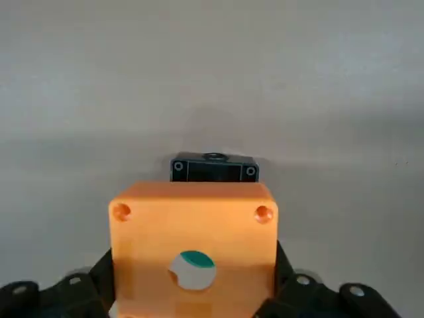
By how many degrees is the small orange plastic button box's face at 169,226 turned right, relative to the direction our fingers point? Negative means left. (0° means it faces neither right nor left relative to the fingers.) -1
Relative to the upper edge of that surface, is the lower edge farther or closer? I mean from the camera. Farther
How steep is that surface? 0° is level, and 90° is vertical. 4°
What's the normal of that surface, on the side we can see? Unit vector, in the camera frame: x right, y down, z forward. [-0.03, 0.11, -0.99]
